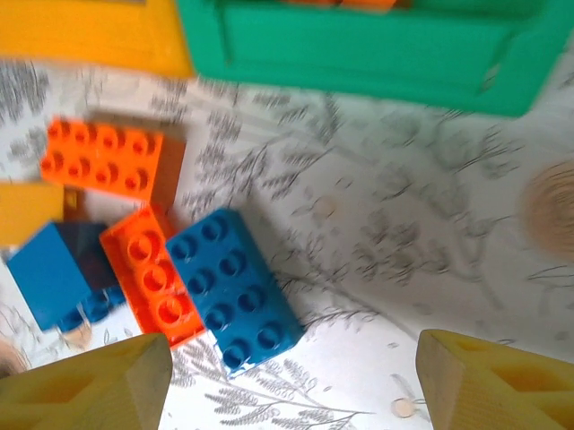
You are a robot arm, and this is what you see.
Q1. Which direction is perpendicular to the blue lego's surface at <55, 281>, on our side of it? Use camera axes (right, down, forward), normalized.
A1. x=-0.24, y=-0.04, z=-0.97

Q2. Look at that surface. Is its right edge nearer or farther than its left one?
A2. nearer

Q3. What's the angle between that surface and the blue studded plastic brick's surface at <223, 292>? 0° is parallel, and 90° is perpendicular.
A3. 2°

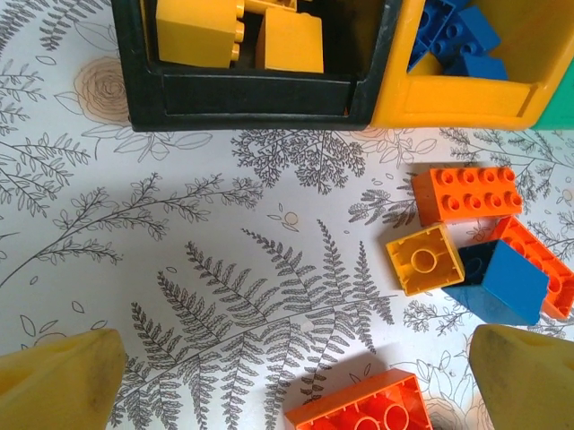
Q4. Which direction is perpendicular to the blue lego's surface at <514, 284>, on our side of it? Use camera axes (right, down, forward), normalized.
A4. x=0.26, y=-0.23, z=-0.94

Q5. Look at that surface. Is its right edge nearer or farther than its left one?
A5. farther

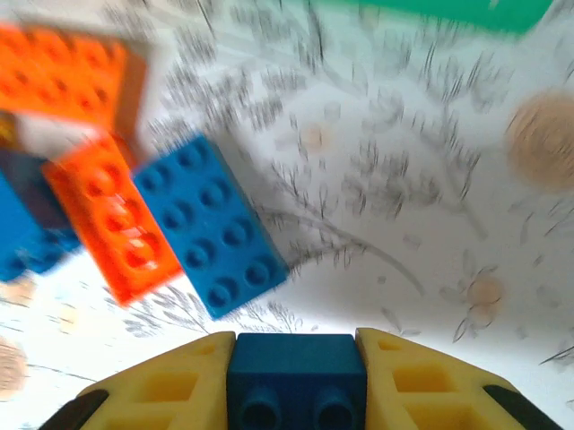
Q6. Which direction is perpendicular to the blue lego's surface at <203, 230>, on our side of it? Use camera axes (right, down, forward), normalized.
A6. x=-0.08, y=-0.01, z=-1.00

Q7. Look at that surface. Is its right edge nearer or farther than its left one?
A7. nearer

